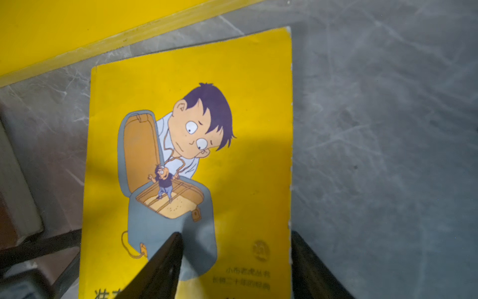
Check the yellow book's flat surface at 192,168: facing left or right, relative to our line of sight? Left
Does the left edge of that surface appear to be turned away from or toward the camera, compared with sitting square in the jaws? Away
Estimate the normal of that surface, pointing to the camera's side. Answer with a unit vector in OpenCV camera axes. [-0.25, -0.05, -0.97]
